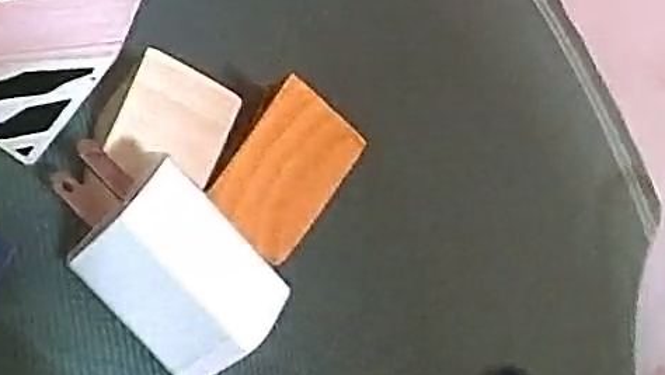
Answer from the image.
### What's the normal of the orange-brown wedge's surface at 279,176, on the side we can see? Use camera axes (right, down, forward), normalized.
x=0.31, y=0.03, z=-0.95

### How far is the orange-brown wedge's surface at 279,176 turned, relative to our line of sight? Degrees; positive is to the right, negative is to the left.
14

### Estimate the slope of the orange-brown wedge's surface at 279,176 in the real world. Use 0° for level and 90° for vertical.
46°

